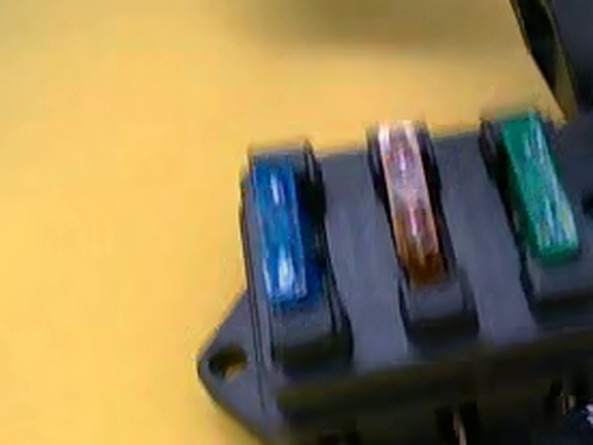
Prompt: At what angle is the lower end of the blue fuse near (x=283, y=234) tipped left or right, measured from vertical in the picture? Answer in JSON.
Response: {"direction": "right", "degrees": 12}

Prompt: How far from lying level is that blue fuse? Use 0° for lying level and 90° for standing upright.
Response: 4°

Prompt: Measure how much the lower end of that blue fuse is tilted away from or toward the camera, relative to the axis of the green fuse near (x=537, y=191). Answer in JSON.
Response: {"direction": "toward", "degrees": 2}

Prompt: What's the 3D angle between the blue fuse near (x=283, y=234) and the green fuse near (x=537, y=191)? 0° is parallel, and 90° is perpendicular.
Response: 6°

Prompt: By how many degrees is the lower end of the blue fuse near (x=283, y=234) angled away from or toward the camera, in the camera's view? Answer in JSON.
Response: {"direction": "toward", "degrees": 40}

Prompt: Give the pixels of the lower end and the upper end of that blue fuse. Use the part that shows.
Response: (x=299, y=307) and (x=267, y=158)

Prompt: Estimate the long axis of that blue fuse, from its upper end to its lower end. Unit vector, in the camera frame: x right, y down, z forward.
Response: [0.15, 0.75, -0.65]

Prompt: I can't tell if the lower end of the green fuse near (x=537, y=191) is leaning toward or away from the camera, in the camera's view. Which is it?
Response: toward

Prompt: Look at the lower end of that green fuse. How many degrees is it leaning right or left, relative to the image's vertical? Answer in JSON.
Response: {"direction": "right", "degrees": 15}

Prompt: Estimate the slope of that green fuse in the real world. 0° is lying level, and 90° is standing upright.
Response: 3°

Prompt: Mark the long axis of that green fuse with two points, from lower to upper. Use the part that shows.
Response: (x=556, y=263) and (x=518, y=117)

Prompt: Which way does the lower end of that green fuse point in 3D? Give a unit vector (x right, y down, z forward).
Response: [0.05, 0.78, -0.62]

